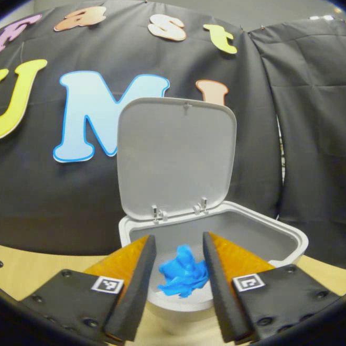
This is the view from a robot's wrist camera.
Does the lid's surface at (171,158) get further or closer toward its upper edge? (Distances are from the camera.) Closer.
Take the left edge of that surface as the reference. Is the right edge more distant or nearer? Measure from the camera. More distant.
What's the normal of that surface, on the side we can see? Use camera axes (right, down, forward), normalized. x=0.38, y=0.24, z=-0.90
